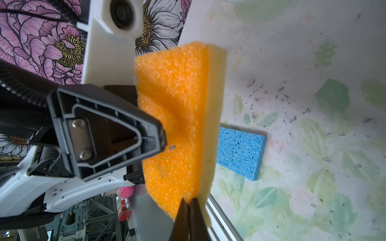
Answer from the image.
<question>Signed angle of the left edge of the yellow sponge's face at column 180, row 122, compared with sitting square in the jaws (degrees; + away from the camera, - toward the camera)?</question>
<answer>40</answer>
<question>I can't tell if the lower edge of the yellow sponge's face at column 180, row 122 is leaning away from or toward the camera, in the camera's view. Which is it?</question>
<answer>Away from the camera</answer>
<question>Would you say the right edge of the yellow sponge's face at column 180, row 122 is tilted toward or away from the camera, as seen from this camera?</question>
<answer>Toward the camera</answer>
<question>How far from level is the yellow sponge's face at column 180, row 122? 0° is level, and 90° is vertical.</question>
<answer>19 deg</answer>
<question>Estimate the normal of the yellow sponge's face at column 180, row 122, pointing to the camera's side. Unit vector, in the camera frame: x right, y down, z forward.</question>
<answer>[-0.61, 0.11, -0.79]</answer>
